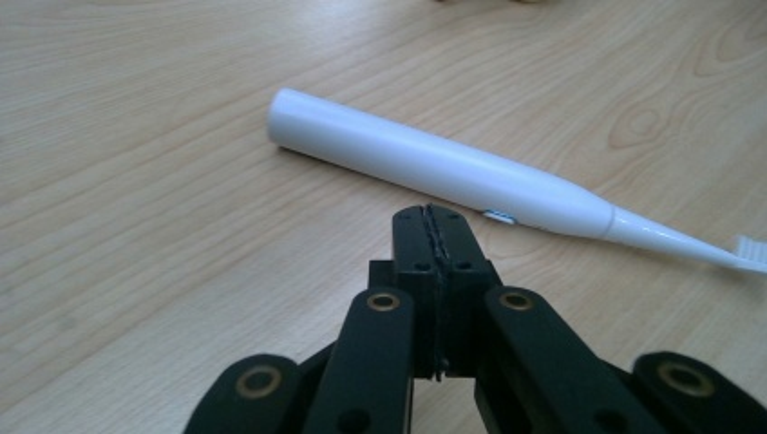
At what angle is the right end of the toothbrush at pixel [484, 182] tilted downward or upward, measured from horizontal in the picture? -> down by 18°
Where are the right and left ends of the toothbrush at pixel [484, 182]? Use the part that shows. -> [765, 274] and [268, 112]
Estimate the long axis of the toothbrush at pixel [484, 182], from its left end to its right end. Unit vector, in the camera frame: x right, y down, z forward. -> (0.95, 0.31, -0.03)
